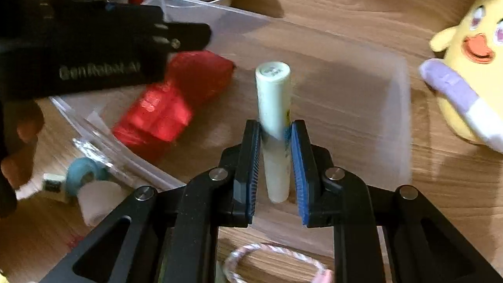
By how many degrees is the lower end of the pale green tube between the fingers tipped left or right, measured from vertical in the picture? right by 2°
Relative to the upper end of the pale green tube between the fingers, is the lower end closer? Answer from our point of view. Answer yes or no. no
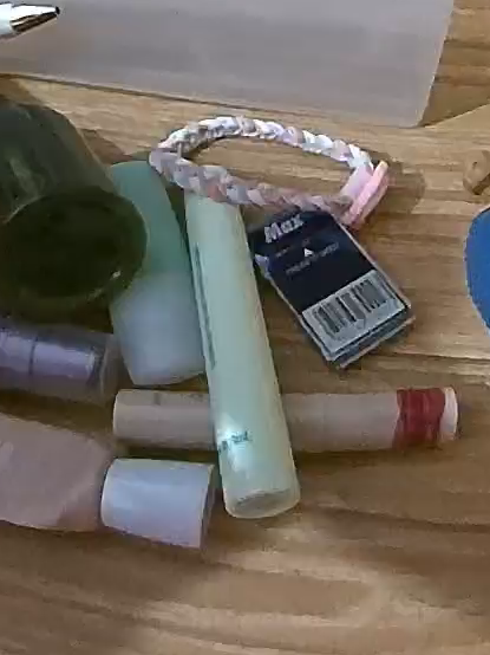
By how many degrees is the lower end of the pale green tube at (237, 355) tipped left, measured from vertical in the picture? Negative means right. -10
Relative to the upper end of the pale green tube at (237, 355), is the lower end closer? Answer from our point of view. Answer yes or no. yes
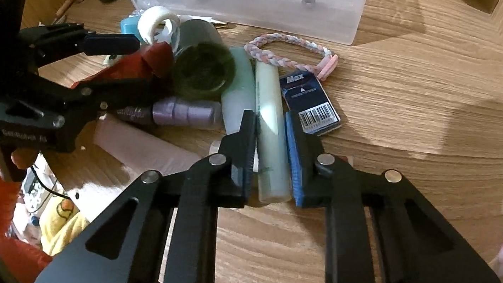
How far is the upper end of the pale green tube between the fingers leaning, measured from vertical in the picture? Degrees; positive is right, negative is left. -4
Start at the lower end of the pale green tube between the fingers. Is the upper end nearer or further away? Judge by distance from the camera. further away
